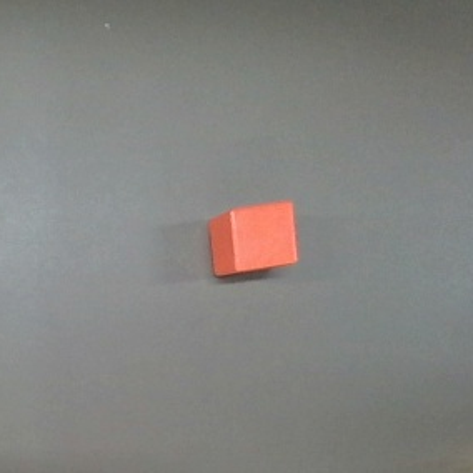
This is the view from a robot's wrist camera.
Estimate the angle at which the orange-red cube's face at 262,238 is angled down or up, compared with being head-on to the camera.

4 deg up

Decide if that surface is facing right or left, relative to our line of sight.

right

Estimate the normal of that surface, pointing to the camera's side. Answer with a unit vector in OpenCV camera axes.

[0.32, -0.07, -0.94]

